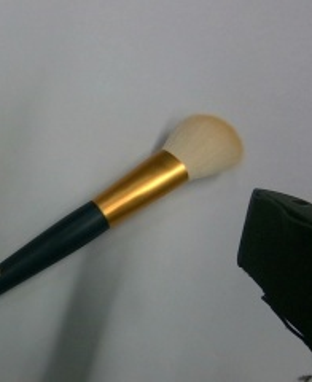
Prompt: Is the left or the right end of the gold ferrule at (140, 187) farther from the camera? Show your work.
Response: Ends: left (102, 214); right (179, 159)
Axis, right to left (right, down, forward): (-0.77, 0.57, -0.30)
Result: the right end

